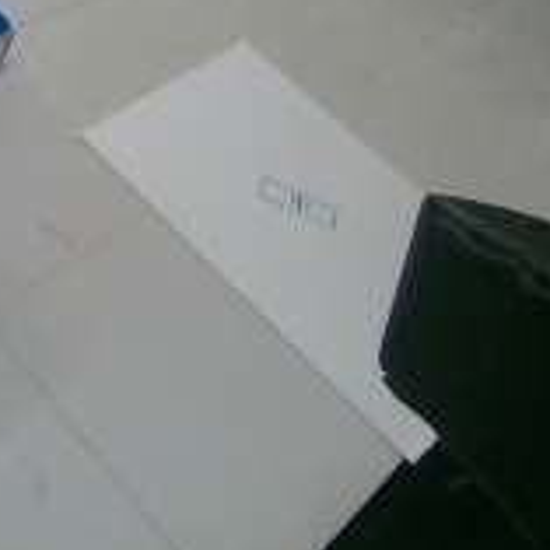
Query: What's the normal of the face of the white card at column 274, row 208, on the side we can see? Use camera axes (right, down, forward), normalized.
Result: [0.52, -0.52, -0.68]
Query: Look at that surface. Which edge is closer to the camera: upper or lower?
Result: lower
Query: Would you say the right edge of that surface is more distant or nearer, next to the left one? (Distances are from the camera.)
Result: more distant
